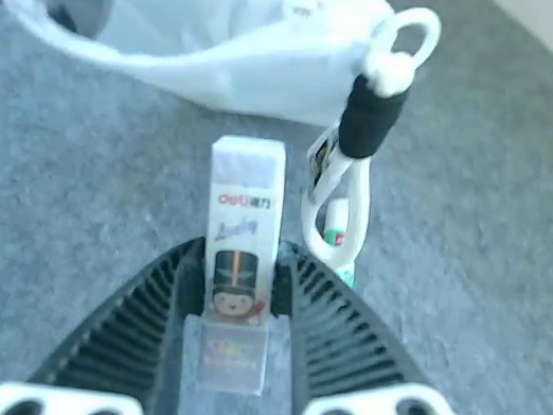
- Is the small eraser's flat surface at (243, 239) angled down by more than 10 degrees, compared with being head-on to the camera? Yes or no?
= Yes
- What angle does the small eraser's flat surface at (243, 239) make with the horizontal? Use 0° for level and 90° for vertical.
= 49 degrees
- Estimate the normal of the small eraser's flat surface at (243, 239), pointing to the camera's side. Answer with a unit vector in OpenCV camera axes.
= x=-0.06, y=0.31, z=-0.95
